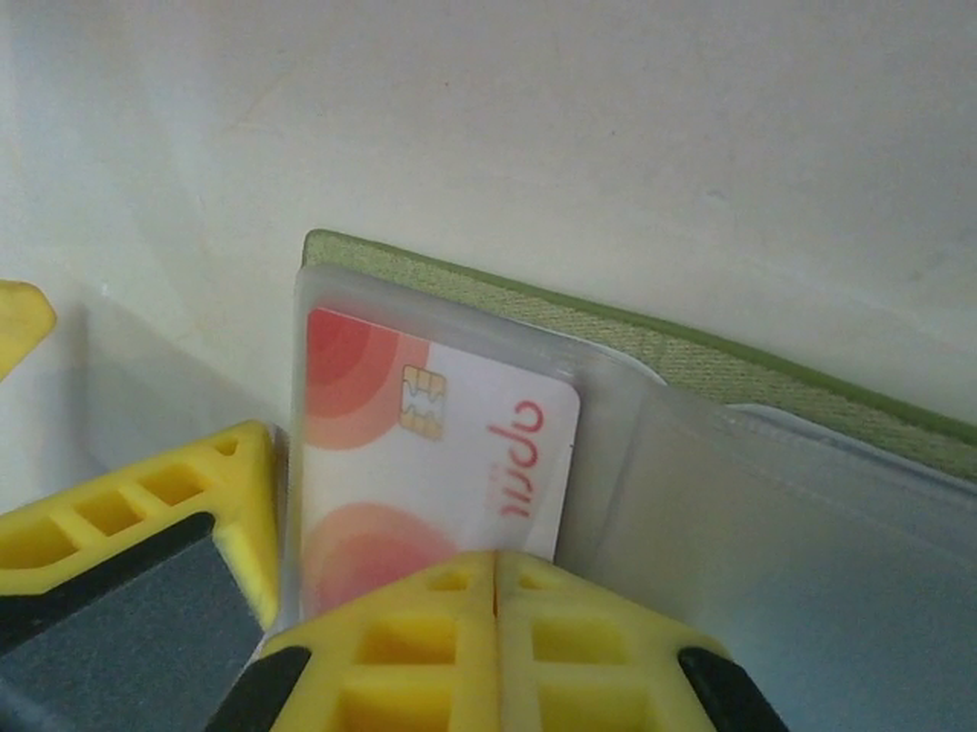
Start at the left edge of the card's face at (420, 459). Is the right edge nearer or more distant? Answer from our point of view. nearer
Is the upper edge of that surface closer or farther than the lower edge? closer
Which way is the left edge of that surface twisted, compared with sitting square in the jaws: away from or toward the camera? away
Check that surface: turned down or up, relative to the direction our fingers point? up
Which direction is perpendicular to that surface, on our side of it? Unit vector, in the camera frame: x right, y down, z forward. [-0.55, 0.20, -0.81]
